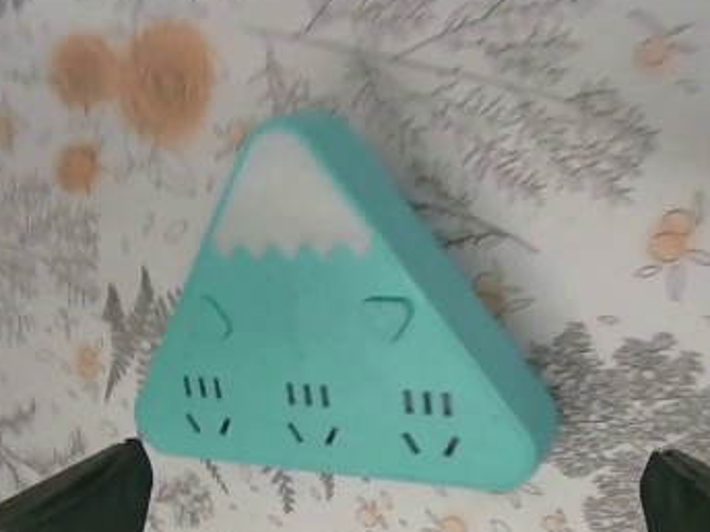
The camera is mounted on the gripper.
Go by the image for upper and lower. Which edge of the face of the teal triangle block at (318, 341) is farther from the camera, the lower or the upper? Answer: The lower edge
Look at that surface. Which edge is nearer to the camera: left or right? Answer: The right edge
